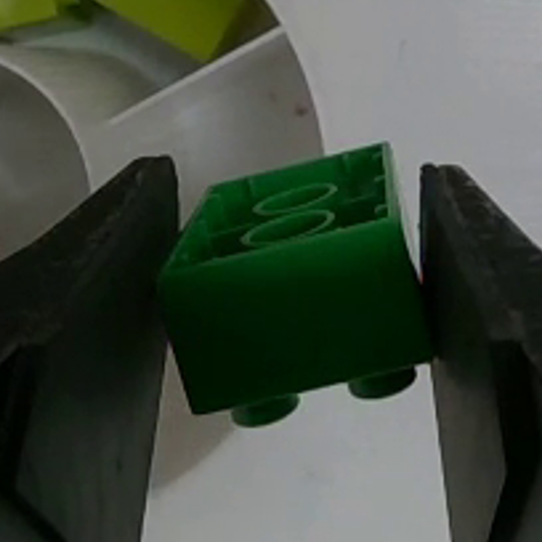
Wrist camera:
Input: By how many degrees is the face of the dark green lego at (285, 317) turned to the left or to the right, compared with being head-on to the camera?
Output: left by 4 degrees
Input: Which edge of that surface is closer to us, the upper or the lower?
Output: upper
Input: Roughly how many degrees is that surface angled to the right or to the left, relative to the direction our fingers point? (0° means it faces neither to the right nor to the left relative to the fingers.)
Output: left by 2 degrees
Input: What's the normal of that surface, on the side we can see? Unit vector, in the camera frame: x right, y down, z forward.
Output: (-0.08, 0.29, -0.95)
